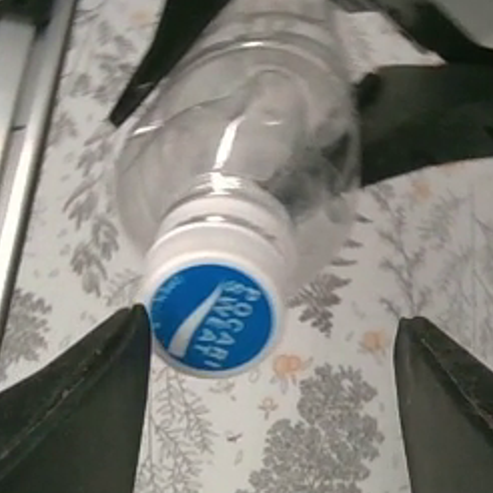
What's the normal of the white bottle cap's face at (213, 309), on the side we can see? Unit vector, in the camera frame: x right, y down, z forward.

(-0.02, 0.45, -0.89)

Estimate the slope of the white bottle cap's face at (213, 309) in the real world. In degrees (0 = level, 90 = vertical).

44°

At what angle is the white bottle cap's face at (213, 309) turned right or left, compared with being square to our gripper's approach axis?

2° right

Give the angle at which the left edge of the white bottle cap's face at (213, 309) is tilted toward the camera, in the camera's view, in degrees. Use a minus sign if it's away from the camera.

-4

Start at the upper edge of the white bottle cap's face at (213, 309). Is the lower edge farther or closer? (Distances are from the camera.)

farther

